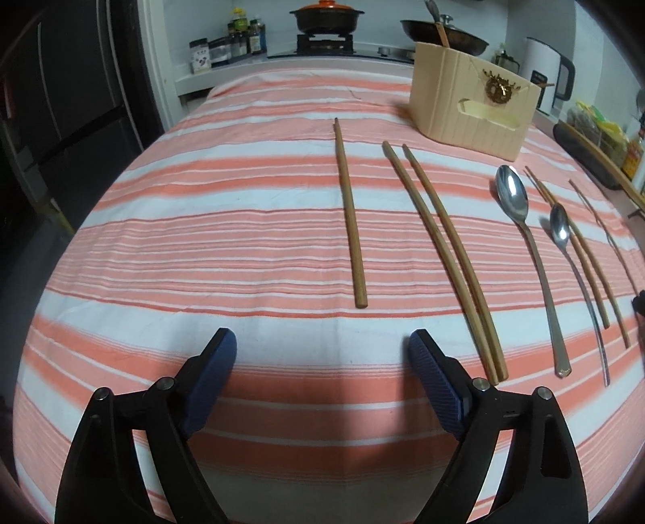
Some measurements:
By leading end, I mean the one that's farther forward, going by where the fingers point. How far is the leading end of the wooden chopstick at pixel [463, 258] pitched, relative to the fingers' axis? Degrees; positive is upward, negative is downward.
38

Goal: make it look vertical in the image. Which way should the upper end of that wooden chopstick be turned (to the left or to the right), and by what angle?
turn it 23° right

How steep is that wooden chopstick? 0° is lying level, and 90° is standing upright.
0°

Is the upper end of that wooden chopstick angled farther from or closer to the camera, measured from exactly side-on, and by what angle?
40° farther

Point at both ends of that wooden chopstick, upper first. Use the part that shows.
[402, 145] and [502, 381]

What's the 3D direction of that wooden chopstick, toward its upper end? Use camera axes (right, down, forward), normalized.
(-0.04, -0.79, 0.61)

